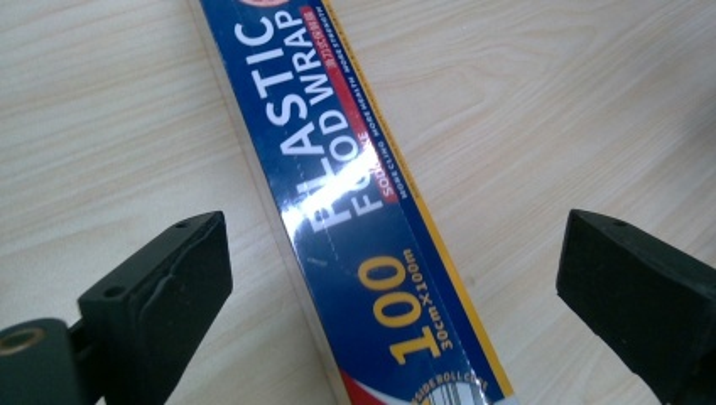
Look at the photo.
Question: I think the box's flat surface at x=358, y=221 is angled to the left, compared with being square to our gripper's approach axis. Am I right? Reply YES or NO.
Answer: NO

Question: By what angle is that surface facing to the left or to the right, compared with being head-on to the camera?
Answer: right by 9°

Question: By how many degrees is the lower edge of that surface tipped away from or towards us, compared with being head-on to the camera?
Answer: towards by 12°

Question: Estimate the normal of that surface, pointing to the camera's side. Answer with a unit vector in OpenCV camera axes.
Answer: x=0.15, y=-0.26, z=-0.95

